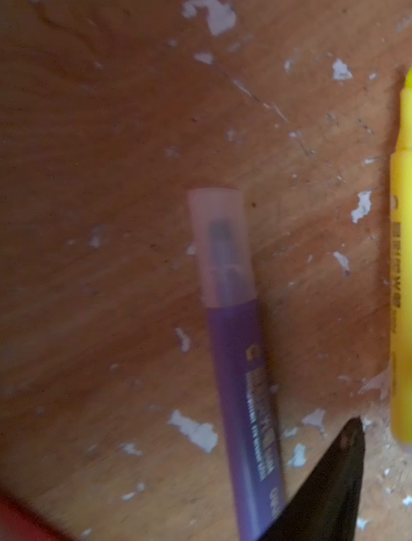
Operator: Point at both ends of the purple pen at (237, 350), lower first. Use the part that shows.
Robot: (265, 535) and (213, 188)
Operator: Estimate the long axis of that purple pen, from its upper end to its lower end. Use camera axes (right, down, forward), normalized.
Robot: x=0.14, y=0.99, z=0.05
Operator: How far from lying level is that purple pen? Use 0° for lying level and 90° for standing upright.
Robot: 0 deg
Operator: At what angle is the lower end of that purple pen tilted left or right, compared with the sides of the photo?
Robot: right by 8 deg
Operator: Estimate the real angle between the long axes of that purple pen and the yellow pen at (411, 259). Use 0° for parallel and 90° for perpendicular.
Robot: 6 deg
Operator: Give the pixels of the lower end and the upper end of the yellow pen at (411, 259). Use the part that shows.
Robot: (411, 451) and (411, 67)
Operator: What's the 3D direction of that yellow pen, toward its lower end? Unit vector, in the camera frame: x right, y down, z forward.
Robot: x=0.05, y=0.99, z=0.09
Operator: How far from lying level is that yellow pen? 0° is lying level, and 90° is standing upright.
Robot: 1 deg
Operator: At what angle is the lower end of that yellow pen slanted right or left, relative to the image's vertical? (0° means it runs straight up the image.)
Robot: 0 deg
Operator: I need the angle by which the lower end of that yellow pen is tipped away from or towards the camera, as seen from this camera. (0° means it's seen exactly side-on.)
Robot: away by 6 deg
